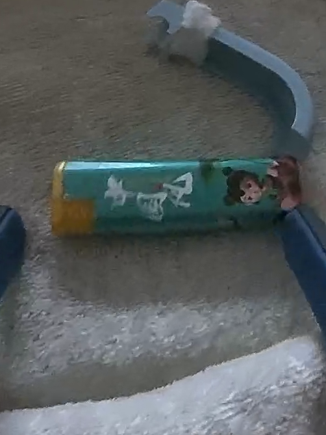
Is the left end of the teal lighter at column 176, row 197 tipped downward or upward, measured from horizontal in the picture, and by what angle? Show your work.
Ends: left column 50, row 198; right column 301, row 190
Result: Down by 2°
